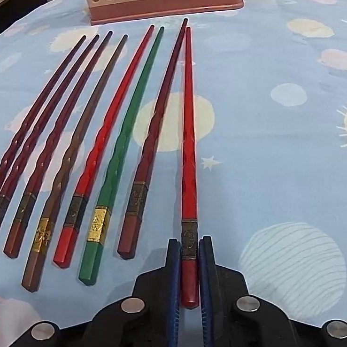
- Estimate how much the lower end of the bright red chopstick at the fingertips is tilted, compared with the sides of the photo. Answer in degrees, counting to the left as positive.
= 0
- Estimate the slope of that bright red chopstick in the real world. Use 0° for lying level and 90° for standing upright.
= 1 degree.
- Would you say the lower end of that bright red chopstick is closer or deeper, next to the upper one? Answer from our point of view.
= Closer.
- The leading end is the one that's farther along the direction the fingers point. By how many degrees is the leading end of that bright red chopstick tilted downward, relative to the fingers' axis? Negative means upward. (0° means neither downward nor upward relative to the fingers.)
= -39
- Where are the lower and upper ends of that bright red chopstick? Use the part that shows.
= <190, 308> and <188, 26>
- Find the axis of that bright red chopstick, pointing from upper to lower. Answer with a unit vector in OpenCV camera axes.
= x=-0.03, y=0.80, z=-0.60
